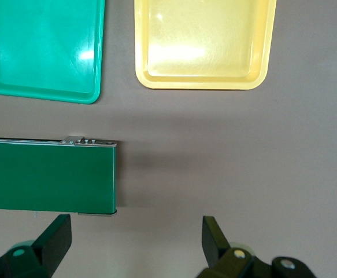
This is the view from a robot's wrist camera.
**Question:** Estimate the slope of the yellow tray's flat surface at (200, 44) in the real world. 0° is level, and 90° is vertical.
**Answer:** 0 degrees.

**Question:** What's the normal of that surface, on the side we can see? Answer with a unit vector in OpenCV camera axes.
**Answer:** x=0.05, y=0.24, z=-0.97

